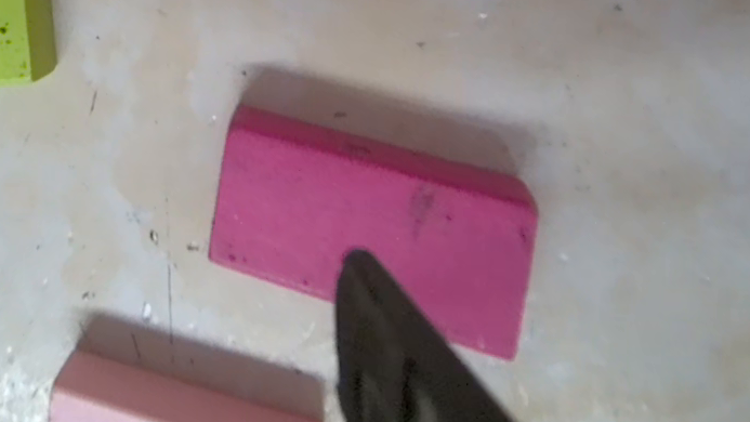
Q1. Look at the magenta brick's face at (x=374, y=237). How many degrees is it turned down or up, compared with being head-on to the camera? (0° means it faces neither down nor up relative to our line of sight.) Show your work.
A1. Normal (right, down, forward): x=0.01, y=0.36, z=-0.93
Result: 23 degrees down

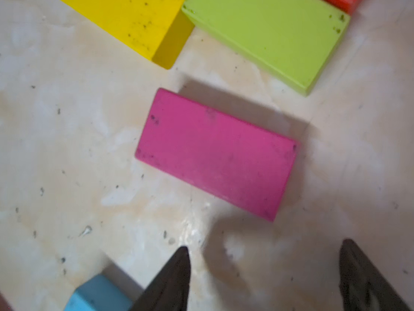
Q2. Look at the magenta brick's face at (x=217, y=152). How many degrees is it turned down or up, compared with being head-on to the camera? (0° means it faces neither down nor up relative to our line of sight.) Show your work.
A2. Normal (right, down, forward): x=-0.37, y=0.03, z=-0.93
Result: 1 degree down

